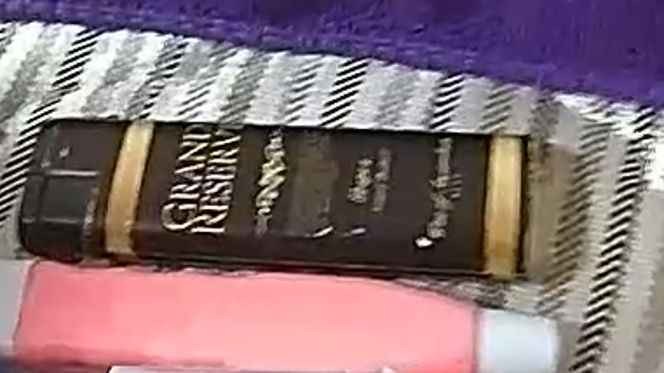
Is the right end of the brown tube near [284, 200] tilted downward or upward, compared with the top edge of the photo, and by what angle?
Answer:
3° downward.
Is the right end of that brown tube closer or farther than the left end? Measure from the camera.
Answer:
Closer.
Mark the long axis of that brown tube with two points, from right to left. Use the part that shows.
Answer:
[548, 213] and [20, 186]
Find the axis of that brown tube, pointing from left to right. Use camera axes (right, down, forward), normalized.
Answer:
x=0.99, y=0.05, z=-0.12
